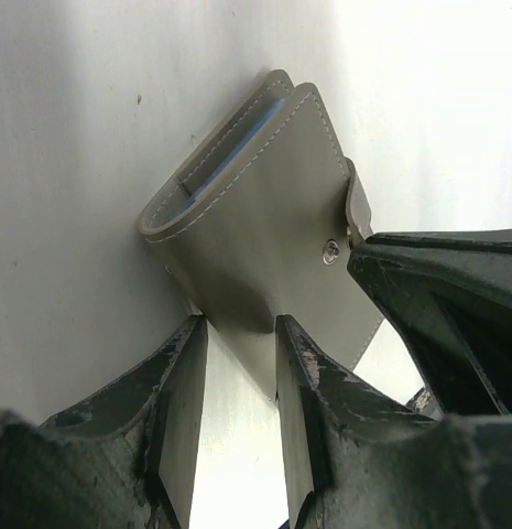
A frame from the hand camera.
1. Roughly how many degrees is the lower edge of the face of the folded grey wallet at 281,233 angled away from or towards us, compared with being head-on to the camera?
14 deg away from us.
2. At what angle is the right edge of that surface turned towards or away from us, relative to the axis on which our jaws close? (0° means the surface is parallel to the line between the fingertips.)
38 deg away from us.
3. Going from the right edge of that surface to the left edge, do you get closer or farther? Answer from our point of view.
Closer.
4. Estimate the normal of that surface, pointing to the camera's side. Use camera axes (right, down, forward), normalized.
[0.64, 0.23, -0.74]
